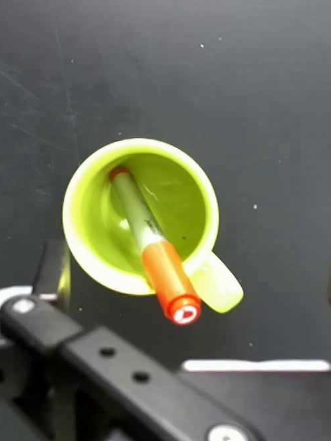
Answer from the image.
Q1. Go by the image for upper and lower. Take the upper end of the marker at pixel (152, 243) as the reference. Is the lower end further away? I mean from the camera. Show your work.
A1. Ends: lower (189, 323); upper (117, 167)
Axis, upper to lower (right, down, forward): (0.30, 0.56, -0.77)
Result: Nope.

